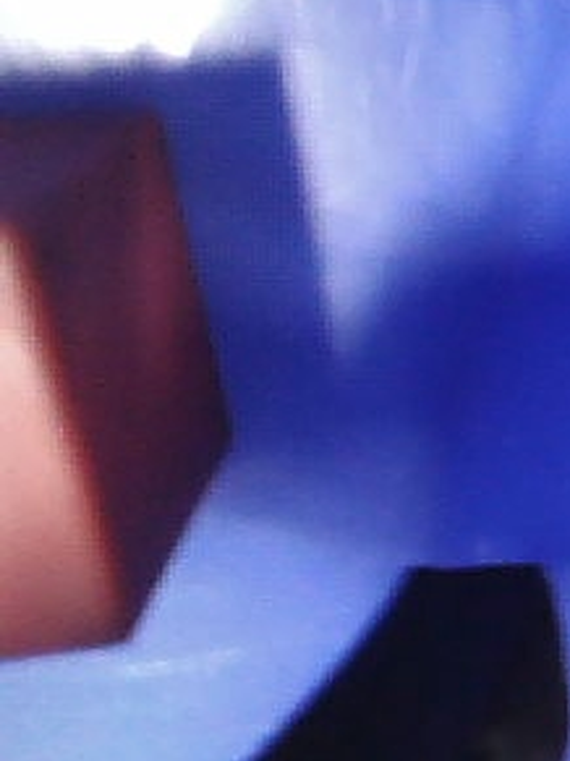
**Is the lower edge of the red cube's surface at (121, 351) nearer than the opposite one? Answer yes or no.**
Yes.

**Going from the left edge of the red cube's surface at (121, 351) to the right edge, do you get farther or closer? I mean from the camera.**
Farther.

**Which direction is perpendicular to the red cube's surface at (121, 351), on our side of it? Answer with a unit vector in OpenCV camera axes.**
[0.96, -0.11, -0.26]

